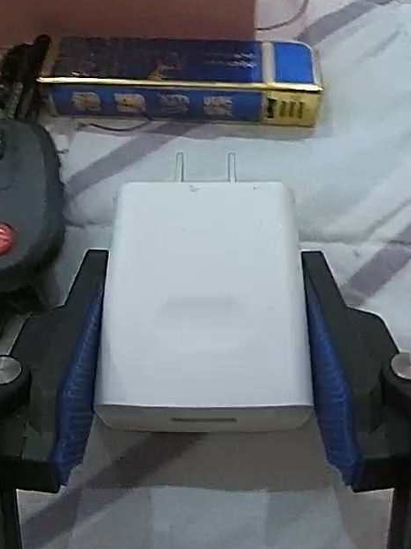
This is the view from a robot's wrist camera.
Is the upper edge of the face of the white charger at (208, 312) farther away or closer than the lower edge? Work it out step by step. Normal (right, down, forward): (-0.01, -0.44, -0.90)
Result: farther away
